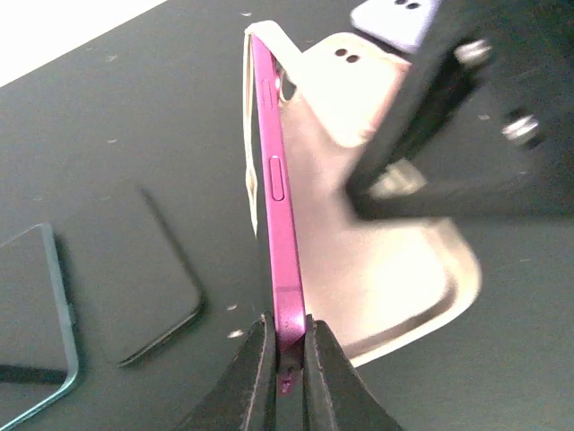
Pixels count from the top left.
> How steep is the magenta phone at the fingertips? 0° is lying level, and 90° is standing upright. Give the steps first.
Ends: upper [261, 34]; lower [297, 391]
Axis, lower to upper (right, down, forward): [-0.10, -0.86, 0.51]
Up: [-0.20, -0.52, -0.83]
Result: 3 deg
